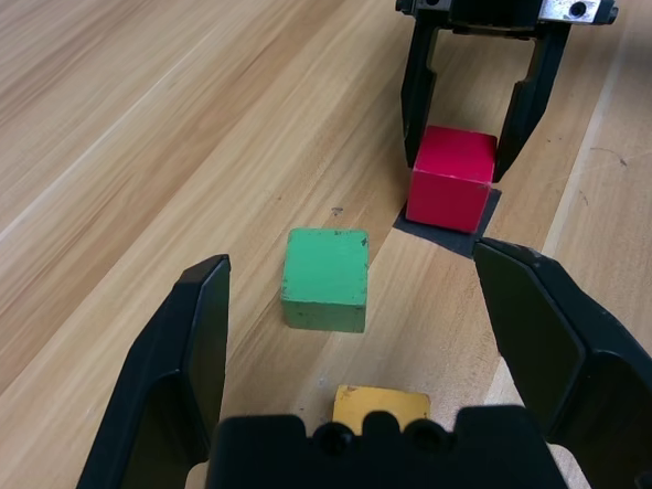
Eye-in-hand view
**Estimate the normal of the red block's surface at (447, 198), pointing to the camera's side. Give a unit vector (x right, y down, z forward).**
(-0.31, 0.75, -0.59)

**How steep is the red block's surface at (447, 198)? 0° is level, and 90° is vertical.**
81 degrees

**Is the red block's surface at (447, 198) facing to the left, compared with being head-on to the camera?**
Yes

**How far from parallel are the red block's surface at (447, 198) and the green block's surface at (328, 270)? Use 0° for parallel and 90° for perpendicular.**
82 degrees

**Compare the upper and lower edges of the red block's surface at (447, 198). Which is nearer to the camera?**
The upper edge

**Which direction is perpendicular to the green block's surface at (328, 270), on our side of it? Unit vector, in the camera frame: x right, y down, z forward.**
(-0.07, -0.52, -0.85)

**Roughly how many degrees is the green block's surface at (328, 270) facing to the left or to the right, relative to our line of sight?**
4 degrees to the left

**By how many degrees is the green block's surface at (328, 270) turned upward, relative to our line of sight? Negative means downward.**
28

